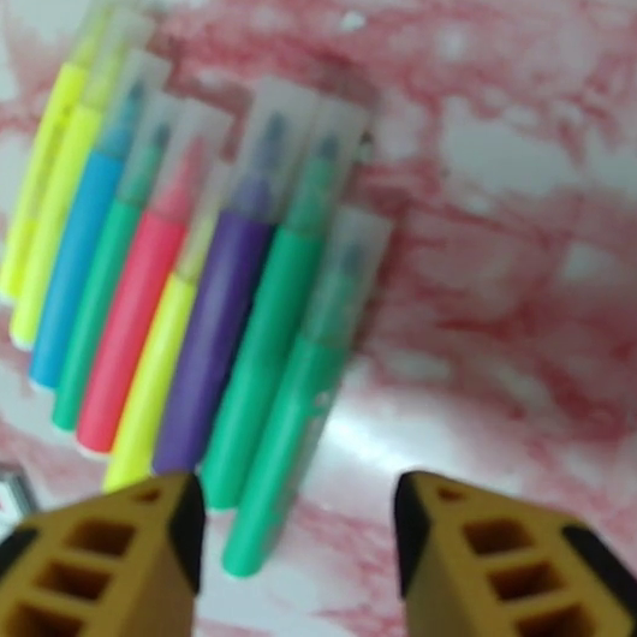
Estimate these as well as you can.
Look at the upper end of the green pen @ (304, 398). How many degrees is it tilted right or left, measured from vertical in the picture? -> Right by 20 deg.
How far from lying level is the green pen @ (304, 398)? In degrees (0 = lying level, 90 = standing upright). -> 1 deg.
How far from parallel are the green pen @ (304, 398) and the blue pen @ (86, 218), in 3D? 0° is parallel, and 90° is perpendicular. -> 6 deg.
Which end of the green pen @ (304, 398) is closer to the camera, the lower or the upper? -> Upper.
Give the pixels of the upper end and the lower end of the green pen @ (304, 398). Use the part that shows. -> (368, 211) and (237, 576)
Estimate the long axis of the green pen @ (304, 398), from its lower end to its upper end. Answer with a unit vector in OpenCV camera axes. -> x=0.31, y=-0.91, z=-0.27
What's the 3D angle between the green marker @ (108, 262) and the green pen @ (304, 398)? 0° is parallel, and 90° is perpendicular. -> 8 deg.
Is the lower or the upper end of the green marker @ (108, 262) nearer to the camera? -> Upper.
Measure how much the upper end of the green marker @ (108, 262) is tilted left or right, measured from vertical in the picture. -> Right by 18 deg.
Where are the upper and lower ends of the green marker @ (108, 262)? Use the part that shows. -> (171, 96) and (62, 430)
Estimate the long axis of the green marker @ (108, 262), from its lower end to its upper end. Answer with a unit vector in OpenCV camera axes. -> x=0.42, y=-0.85, z=-0.31
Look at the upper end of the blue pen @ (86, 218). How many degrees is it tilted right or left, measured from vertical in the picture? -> Right by 17 deg.
